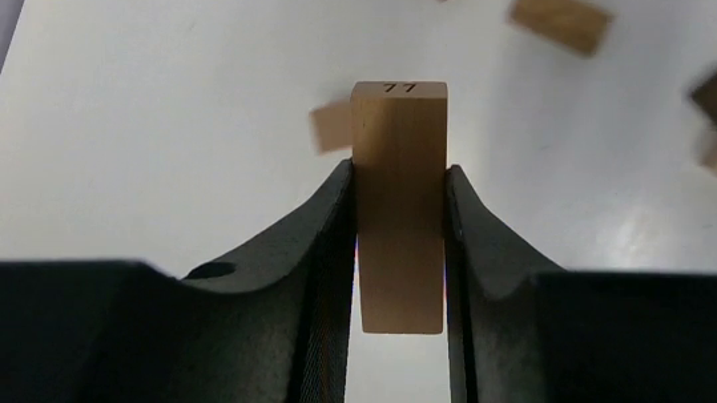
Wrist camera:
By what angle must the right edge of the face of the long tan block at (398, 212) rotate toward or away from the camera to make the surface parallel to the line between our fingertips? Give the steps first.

Normal (right, down, forward): x=-0.13, y=0.42, z=-0.90
Line between the fingertips: x=0.99, y=0.02, z=-0.13
Result: 0 deg

